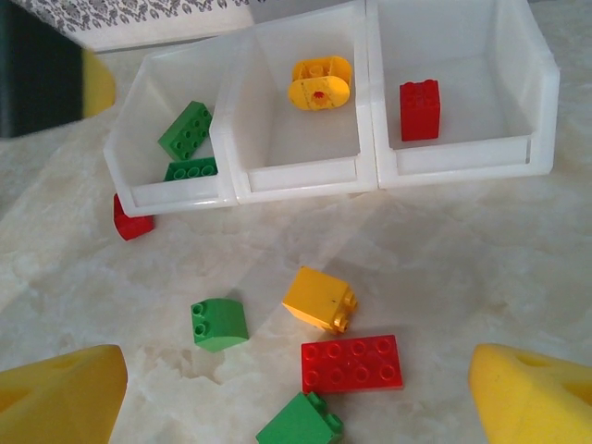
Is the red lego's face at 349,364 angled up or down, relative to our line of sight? up
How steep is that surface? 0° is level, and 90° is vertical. 2°
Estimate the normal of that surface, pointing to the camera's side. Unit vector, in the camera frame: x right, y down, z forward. x=-0.26, y=-0.49, z=-0.83
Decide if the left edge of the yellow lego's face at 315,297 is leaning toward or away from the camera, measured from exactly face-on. away from the camera
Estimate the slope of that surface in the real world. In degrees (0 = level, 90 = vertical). 1°
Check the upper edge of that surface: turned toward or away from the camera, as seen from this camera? away from the camera
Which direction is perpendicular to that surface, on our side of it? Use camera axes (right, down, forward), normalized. x=-0.28, y=-0.52, z=-0.81
